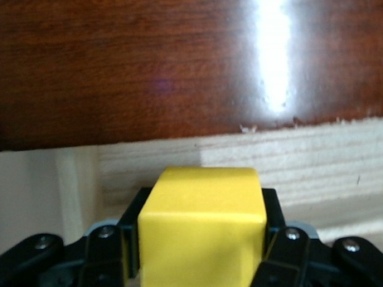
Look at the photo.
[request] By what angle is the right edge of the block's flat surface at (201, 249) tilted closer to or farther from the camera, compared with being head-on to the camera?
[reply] 5 degrees closer to the camera
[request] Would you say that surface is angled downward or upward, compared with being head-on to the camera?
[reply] downward
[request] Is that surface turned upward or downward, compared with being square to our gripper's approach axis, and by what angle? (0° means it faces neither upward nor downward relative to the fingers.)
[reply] 2 degrees downward
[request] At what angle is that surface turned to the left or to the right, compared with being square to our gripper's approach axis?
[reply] 0 degrees
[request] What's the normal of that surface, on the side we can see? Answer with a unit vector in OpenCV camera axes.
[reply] (-0.11, 0.31, -0.94)
